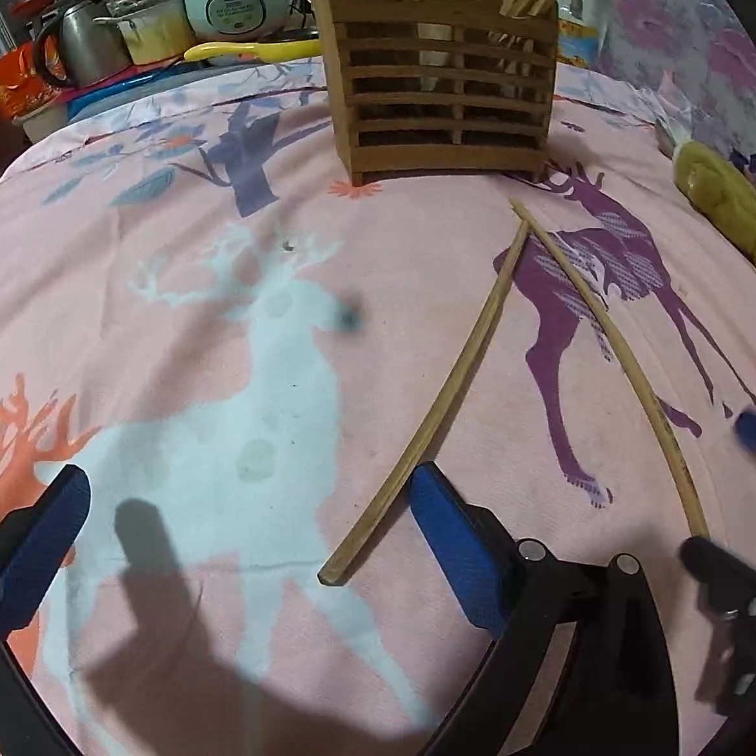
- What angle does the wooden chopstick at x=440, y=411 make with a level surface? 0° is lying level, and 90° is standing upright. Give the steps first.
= Ends: upper x=526, y=222; lower x=321, y=583
Axis, lower to upper (right, down, forward): (0.51, -0.70, 0.51)
Up: (0.08, -0.54, -0.84)
Result: 0°
